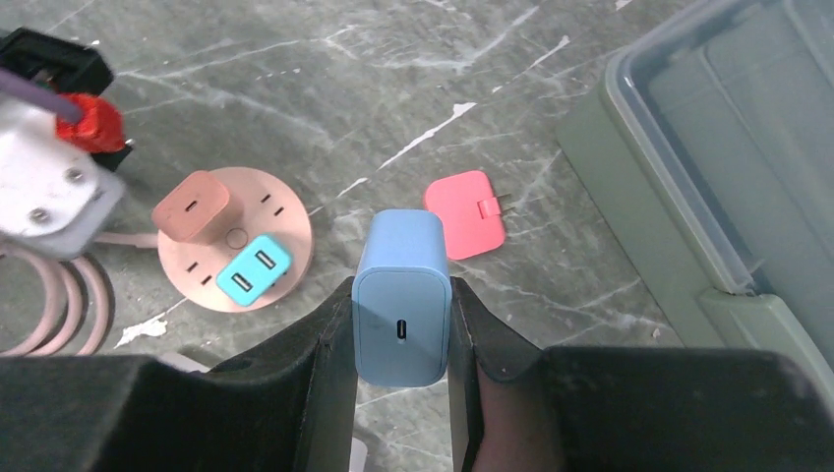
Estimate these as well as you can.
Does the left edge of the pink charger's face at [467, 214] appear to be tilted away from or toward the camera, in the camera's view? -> toward the camera
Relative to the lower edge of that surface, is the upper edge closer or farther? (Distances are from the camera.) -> farther
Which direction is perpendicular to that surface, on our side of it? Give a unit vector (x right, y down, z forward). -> (0.18, -0.09, -0.98)
